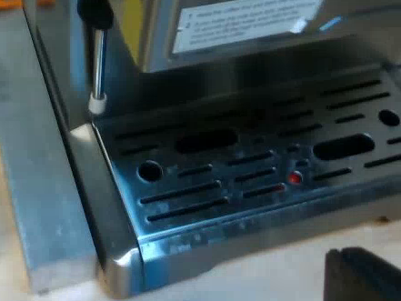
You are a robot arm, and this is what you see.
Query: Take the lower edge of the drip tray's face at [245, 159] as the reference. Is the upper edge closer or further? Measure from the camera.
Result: further
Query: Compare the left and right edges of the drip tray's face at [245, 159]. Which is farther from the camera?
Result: the right edge
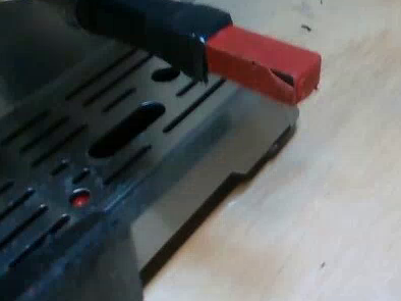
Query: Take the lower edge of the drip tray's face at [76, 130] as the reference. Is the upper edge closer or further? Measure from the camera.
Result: further
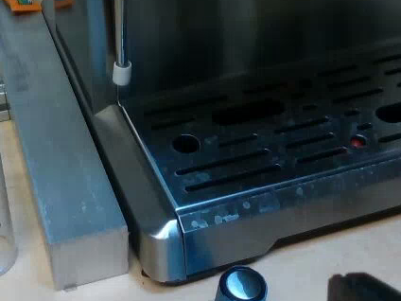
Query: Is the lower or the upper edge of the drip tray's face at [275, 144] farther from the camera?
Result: the upper edge
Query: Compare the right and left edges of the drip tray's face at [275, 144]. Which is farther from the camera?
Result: the right edge
